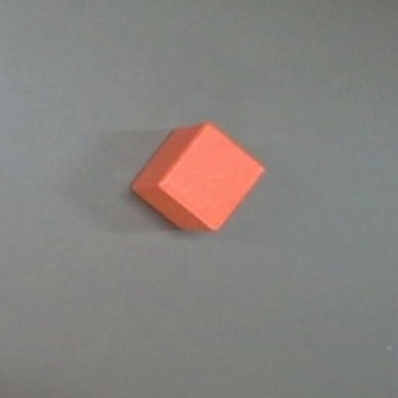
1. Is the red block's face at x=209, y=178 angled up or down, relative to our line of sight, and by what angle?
2° up
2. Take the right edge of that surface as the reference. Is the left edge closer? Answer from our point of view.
yep
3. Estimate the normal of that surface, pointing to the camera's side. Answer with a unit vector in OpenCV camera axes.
(0.39, 0.00, -0.92)
